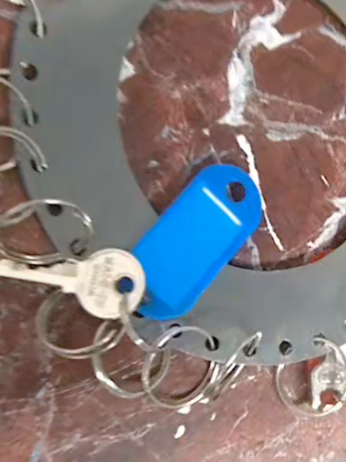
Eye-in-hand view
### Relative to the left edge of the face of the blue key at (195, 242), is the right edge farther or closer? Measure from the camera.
Farther

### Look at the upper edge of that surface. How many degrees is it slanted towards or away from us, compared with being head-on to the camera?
Away by 6°

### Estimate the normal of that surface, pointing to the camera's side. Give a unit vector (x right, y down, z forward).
[0.15, -0.13, -0.98]

